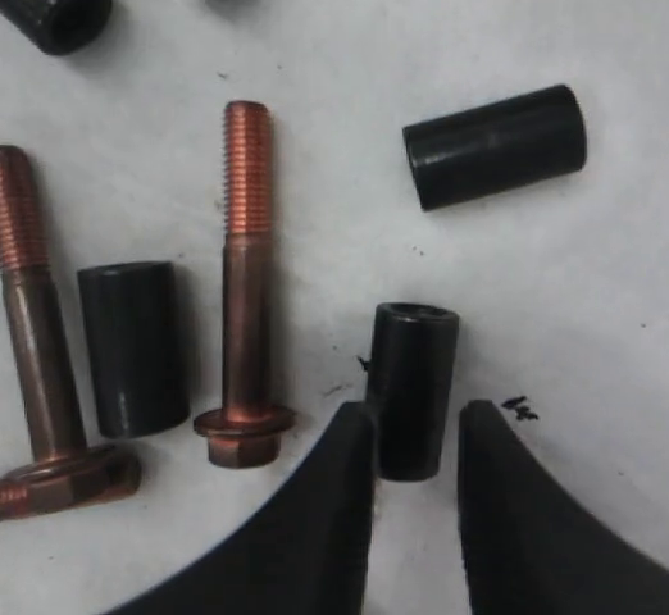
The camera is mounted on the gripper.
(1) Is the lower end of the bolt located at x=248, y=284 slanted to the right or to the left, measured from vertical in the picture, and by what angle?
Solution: To the left by 1 degree.
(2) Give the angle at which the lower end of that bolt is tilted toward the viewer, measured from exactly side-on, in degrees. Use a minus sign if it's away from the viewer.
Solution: -1
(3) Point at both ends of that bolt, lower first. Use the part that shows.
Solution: x=244, y=468 and x=250, y=101
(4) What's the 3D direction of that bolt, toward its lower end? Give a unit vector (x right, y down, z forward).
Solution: x=-0.01, y=1.00, z=0.05
